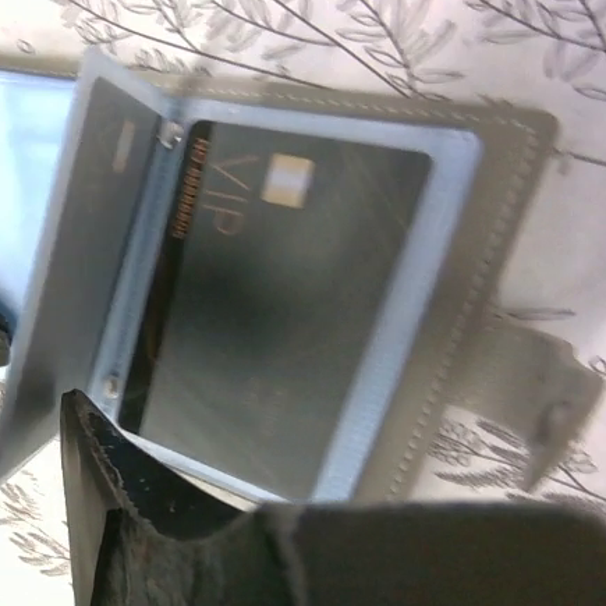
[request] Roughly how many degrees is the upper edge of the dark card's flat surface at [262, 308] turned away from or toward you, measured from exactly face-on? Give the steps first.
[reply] Normal (right, down, forward): (-0.14, 0.11, -0.98)
Result: toward by 7°
